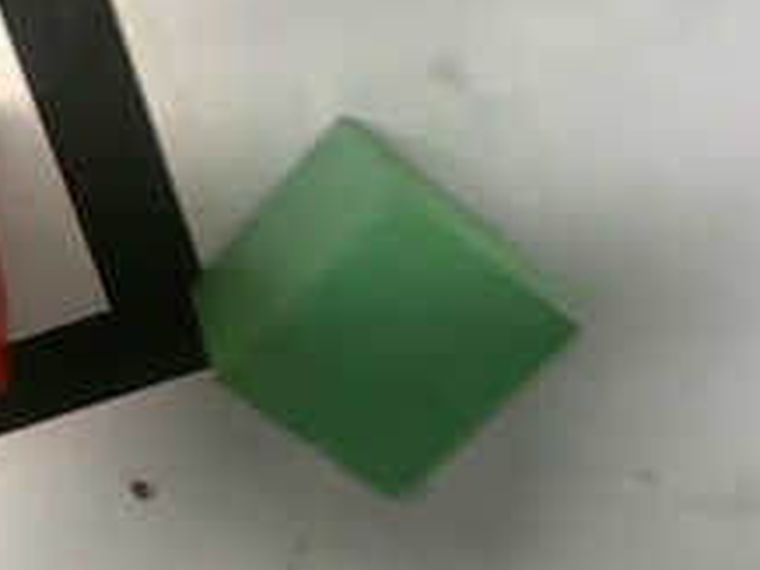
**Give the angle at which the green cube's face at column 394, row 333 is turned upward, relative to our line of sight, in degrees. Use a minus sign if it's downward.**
-23

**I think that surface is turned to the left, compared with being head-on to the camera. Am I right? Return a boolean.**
False

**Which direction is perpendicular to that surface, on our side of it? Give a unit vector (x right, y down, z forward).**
[0.22, 0.36, -0.91]

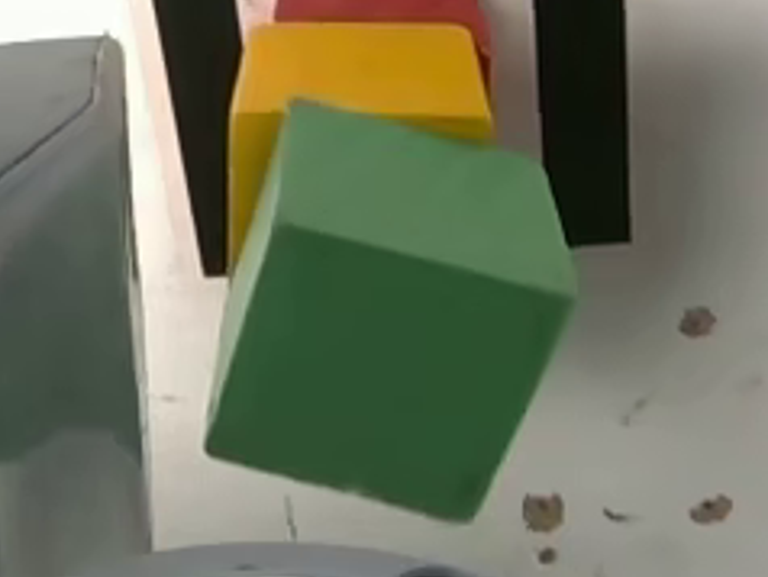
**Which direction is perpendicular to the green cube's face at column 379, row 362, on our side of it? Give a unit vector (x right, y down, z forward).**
[-0.04, 0.56, -0.83]

